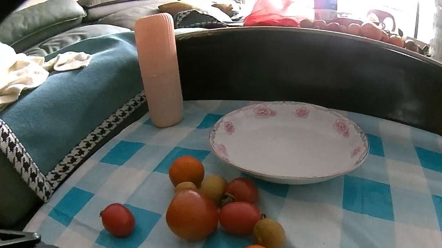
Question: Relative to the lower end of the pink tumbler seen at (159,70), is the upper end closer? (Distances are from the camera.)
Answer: Yes

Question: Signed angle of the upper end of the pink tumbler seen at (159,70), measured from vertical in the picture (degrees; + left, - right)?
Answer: 7

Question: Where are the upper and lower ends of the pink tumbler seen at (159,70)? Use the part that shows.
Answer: (154,14) and (168,127)

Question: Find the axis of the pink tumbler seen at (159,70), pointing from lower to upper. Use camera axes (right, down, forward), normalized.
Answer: x=-0.05, y=-0.90, z=-0.43

